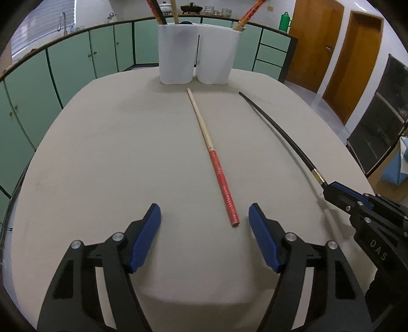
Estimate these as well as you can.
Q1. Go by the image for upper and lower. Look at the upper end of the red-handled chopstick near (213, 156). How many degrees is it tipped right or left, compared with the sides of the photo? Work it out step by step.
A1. Ends: upper (188, 88); lower (237, 226)
Result: left by 20 deg

